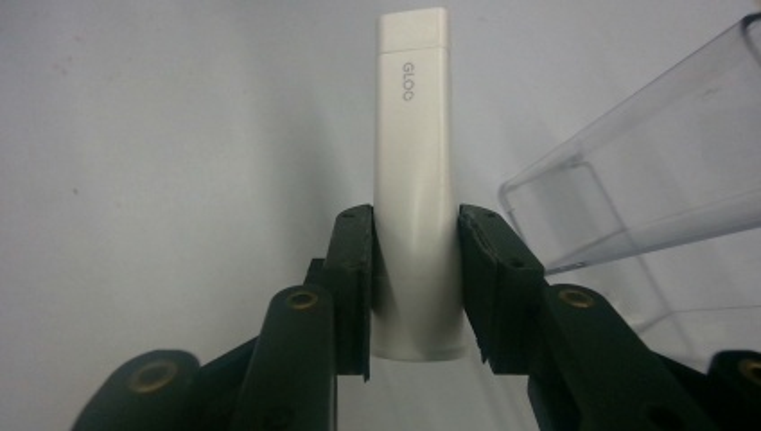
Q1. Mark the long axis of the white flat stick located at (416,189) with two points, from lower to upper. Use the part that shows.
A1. (421,360) and (409,10)

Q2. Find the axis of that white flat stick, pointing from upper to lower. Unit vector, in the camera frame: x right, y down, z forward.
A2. (0.03, 1.00, -0.07)

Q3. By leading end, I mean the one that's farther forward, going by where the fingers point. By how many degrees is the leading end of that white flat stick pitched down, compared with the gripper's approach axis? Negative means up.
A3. -68

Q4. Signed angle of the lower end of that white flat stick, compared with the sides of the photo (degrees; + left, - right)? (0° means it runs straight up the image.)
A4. -2

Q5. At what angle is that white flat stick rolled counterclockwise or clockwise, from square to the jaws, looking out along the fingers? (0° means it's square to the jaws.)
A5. counterclockwise by 2 degrees

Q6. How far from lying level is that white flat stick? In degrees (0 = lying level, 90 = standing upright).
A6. 12 degrees

